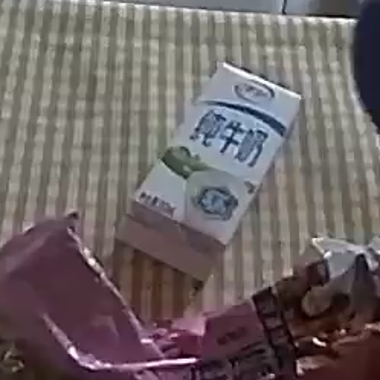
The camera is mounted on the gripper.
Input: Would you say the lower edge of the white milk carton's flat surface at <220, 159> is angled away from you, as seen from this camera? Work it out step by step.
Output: Normal (right, down, forward): x=0.23, y=-0.54, z=-0.81
Result: no
